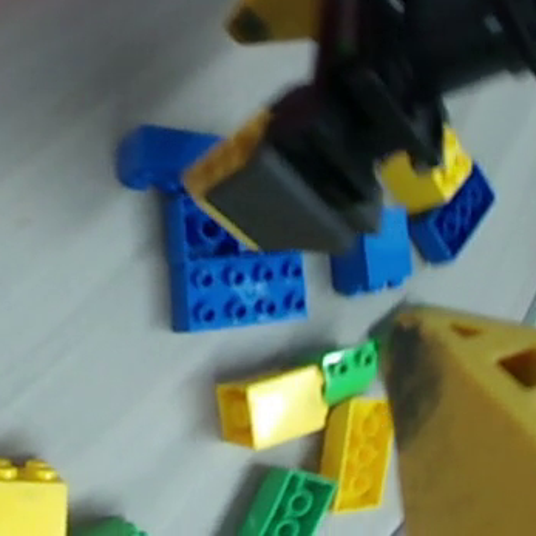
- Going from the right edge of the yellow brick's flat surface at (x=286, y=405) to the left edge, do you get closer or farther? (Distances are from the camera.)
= Closer.
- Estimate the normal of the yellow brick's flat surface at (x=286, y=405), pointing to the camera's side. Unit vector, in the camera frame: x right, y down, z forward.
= [0.52, -0.11, -0.85]
